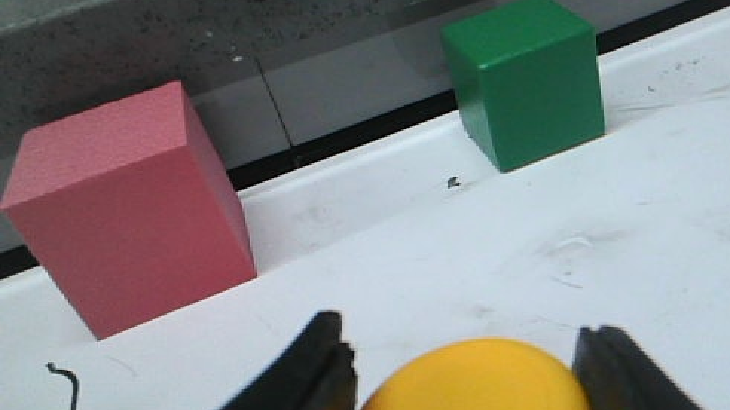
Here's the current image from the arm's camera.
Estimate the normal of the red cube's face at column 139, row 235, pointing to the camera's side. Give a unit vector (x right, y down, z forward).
x=0.22, y=0.49, z=-0.85
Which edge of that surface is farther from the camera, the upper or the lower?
The lower edge.
